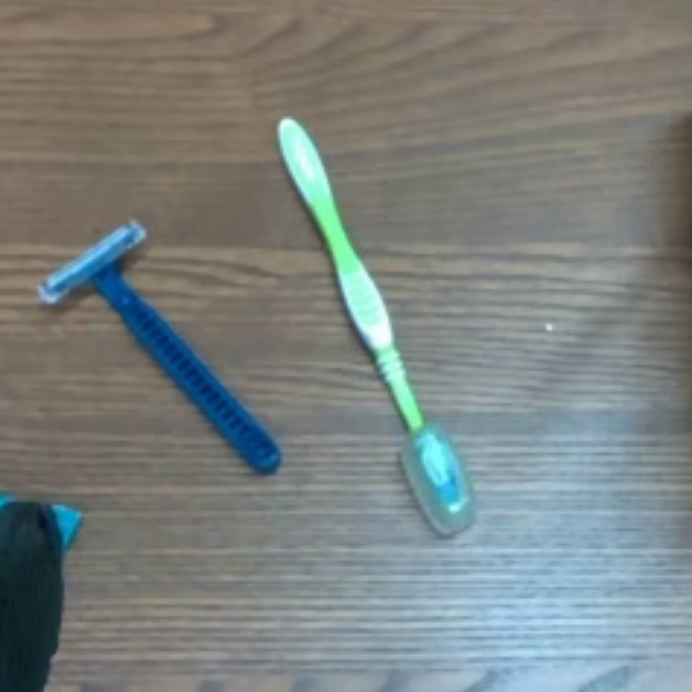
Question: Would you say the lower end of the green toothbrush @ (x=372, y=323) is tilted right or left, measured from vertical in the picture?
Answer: Right.

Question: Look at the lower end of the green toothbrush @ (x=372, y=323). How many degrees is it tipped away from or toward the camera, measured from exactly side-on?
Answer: Toward the camera by 24 deg.

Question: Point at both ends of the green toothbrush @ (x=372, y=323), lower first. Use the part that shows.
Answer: (x=461, y=530) and (x=285, y=119)

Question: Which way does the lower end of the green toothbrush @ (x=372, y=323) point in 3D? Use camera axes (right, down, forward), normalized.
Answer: (0.35, 0.85, -0.38)

